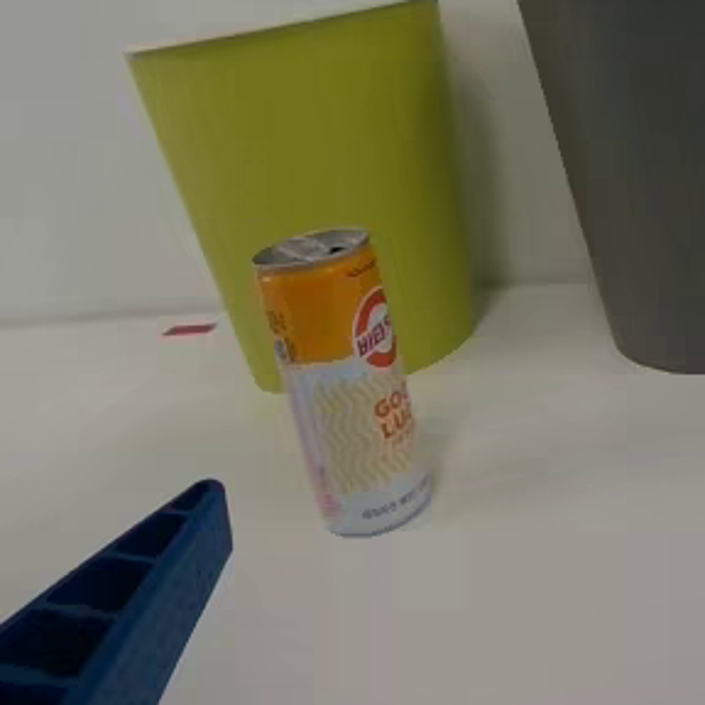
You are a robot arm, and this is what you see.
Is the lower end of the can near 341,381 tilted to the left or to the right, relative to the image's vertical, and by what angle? right by 13°
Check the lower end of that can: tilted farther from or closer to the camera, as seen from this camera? farther
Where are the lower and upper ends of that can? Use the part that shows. 378,531 and 307,234
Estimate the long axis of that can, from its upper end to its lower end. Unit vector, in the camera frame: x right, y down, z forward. x=0.22, y=0.92, z=0.32
